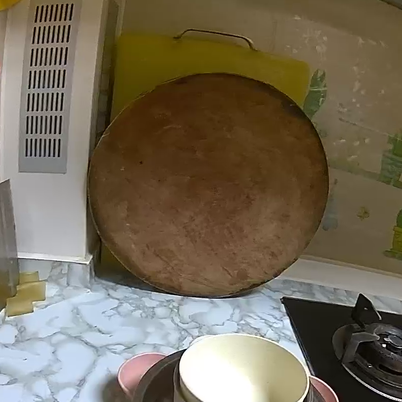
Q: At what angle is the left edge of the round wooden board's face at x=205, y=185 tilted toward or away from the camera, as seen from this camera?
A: toward the camera by 8 degrees
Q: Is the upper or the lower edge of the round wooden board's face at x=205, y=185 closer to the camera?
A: the upper edge
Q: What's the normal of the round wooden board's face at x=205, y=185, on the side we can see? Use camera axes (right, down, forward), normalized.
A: [0.11, 0.32, -0.94]
